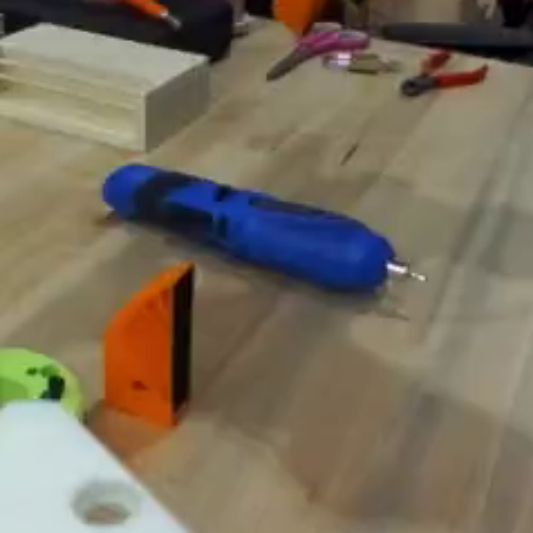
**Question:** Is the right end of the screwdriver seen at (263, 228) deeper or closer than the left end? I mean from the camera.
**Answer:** closer

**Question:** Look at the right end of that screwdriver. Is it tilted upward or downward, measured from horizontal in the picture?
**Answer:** down

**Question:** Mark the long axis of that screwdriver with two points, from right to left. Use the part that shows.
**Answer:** (424, 279) and (105, 179)

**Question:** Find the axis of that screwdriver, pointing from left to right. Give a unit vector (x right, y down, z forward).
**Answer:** [0.88, 0.30, -0.38]

